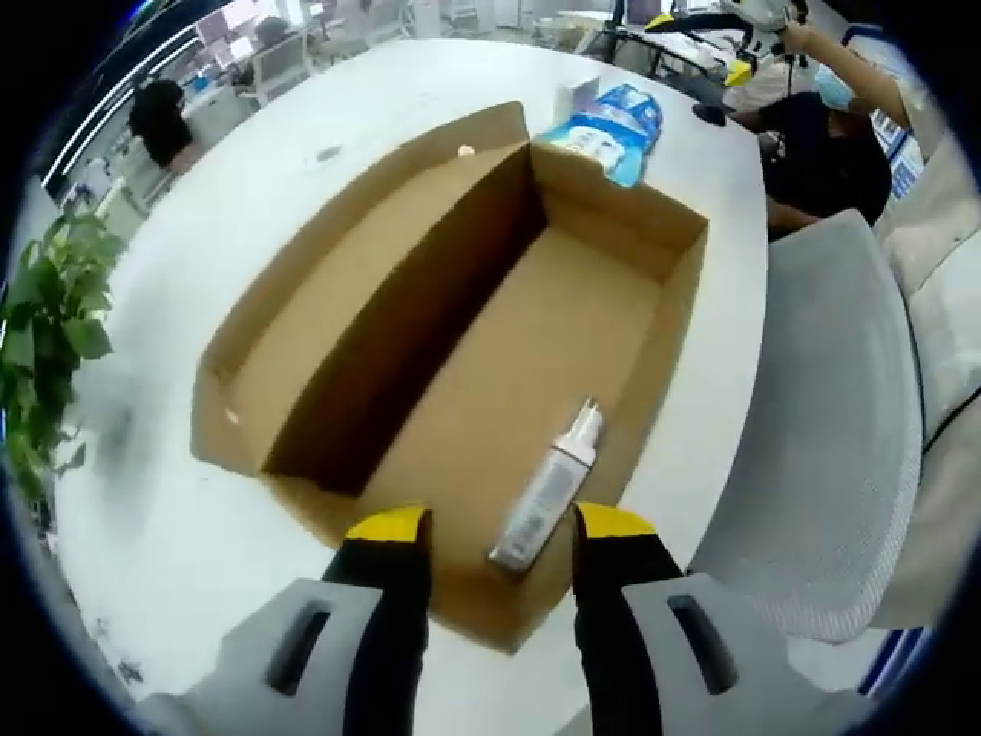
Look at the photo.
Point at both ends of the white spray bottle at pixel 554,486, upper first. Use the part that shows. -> 599,402 and 503,567
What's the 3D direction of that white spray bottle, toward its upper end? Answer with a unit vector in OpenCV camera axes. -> x=0.53, y=-0.79, z=0.31
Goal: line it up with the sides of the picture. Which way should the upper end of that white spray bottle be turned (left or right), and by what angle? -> Turn it left by 30 degrees
